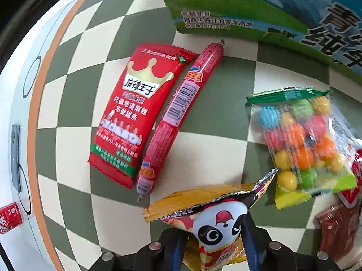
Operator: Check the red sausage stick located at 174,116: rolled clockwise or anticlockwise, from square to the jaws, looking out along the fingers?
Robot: Clockwise
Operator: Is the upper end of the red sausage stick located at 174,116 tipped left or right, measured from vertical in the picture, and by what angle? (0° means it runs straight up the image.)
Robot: 27 deg right
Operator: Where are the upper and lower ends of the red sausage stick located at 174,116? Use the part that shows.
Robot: 219,41 and 139,197
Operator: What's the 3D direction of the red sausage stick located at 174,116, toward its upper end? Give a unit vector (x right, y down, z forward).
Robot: x=0.44, y=-0.90, z=-0.03
